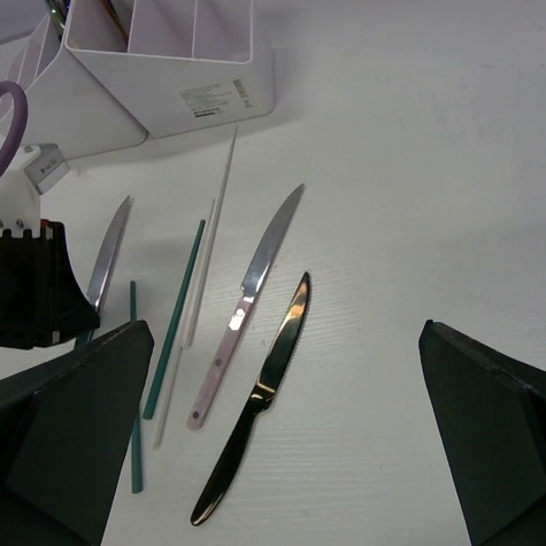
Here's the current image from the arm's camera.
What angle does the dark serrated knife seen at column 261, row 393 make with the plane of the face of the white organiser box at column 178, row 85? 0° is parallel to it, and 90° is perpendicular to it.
63 deg

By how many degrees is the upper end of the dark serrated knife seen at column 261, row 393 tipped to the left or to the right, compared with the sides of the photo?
Right by 25 deg

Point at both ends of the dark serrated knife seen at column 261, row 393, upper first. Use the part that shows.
column 315, row 276 and column 198, row 527

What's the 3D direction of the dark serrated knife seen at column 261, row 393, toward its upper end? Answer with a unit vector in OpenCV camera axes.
x=0.43, y=-0.88, z=0.18

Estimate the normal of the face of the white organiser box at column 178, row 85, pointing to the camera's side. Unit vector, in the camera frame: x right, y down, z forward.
x=0.01, y=0.95, z=-0.32

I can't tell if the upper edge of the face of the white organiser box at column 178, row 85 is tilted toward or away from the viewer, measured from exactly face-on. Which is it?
Toward

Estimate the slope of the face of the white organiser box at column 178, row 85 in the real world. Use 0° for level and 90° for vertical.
88 deg

